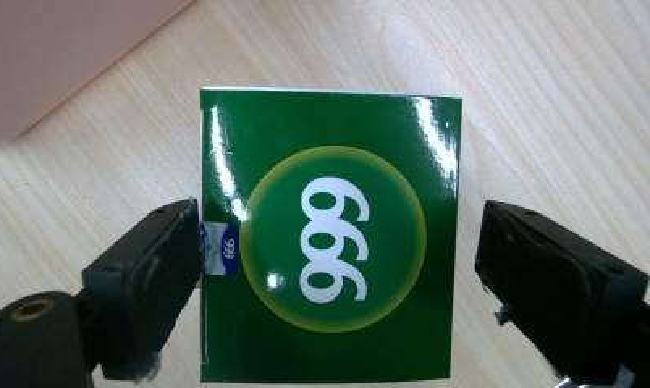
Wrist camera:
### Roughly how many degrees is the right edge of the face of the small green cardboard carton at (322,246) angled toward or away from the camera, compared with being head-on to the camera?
away by 6 degrees

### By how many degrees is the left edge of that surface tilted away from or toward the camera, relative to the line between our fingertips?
toward by 3 degrees

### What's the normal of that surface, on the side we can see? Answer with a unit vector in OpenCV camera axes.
[0.11, 0.04, -0.99]

